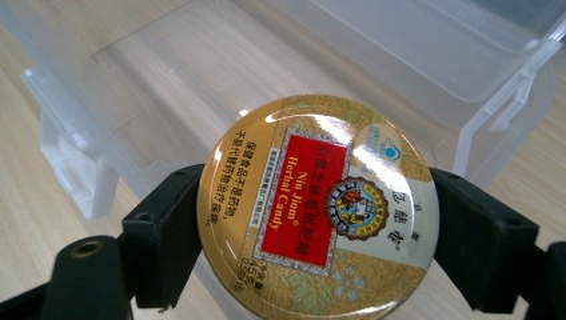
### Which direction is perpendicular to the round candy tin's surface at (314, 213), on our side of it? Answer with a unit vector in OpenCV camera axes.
[0.02, -0.31, -0.95]

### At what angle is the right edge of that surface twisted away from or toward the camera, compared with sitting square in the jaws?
0°

